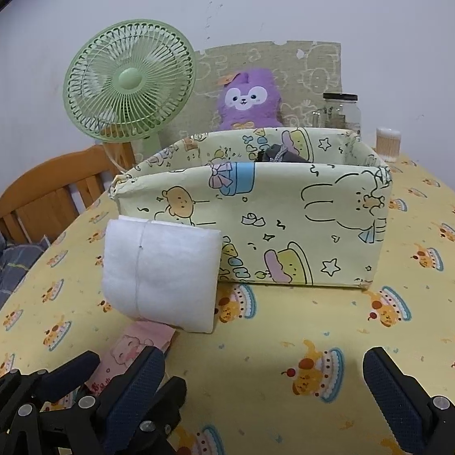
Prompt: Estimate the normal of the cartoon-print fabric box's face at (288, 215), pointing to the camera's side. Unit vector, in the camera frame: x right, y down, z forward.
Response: (-0.24, 0.54, -0.81)

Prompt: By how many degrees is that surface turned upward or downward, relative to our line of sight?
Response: 30 degrees down

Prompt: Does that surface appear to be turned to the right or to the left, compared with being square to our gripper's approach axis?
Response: left

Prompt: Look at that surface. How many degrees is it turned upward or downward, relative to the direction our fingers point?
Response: 30 degrees down

